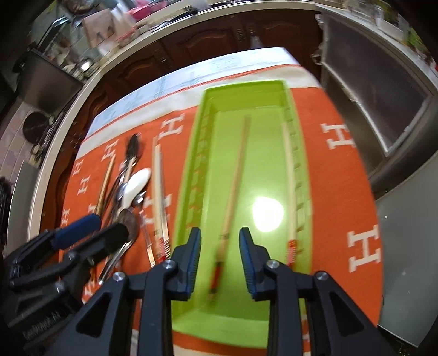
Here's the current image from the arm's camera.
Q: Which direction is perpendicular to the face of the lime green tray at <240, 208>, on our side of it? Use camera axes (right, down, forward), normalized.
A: [-0.29, -0.40, -0.87]
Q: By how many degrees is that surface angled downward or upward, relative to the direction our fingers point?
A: 36° up
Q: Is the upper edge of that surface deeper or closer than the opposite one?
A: Deeper
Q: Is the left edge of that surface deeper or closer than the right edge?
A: Deeper
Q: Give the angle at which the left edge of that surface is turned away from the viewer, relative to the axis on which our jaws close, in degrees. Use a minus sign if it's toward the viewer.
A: 17
